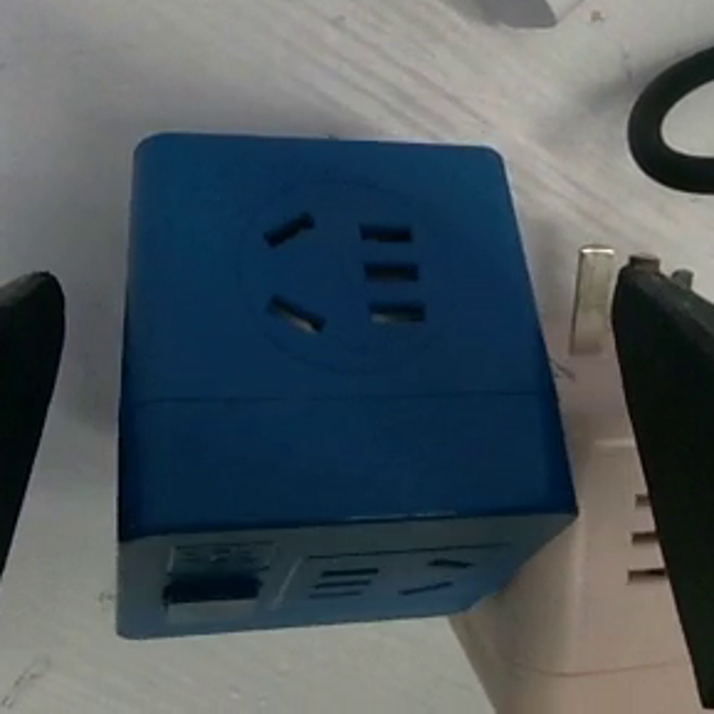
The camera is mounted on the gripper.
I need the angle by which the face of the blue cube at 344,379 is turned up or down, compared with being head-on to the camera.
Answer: up by 22°
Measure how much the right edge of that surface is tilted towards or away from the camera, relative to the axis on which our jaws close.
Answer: away by 13°
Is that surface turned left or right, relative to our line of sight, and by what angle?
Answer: right by 12°
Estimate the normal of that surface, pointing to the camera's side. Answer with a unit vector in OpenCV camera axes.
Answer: [0.21, -0.38, -0.90]
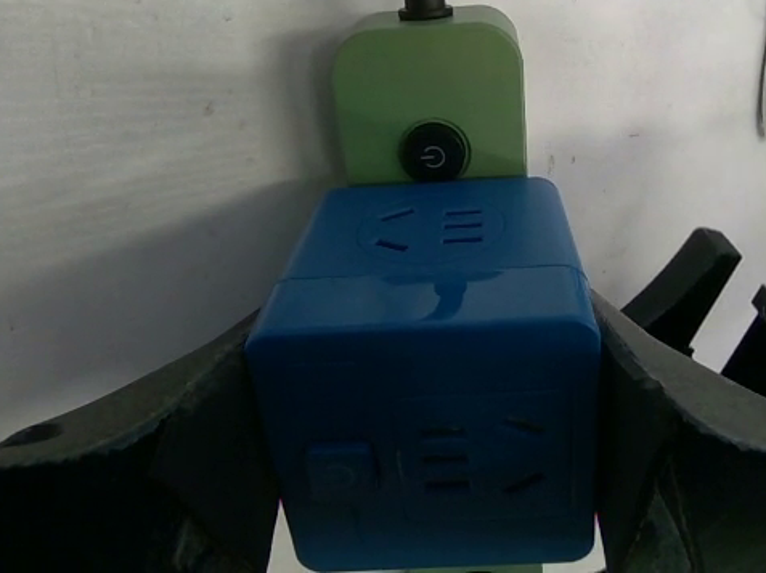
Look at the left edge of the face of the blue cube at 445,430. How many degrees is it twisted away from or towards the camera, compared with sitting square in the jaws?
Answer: 0°
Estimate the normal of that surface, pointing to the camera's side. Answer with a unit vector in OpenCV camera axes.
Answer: [-0.12, 0.48, -0.87]
